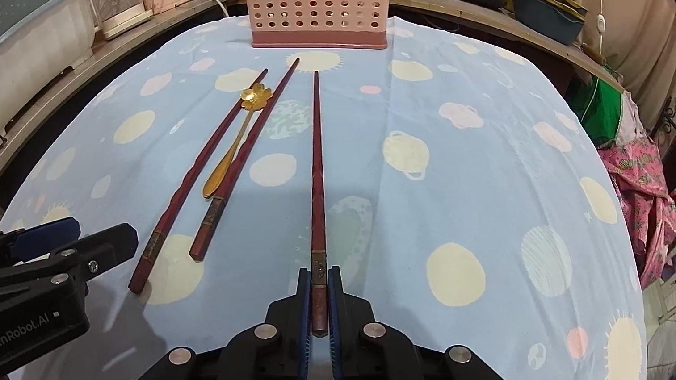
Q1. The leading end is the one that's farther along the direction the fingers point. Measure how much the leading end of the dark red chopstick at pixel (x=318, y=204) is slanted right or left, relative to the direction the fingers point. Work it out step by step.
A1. Ends: upper (x=316, y=71); lower (x=320, y=337)
Axis, lower to upper (right, down, forward): [-0.06, -0.73, 0.68]
Fingers: [-0.06, -0.19, 0.98]
Result: 1° left

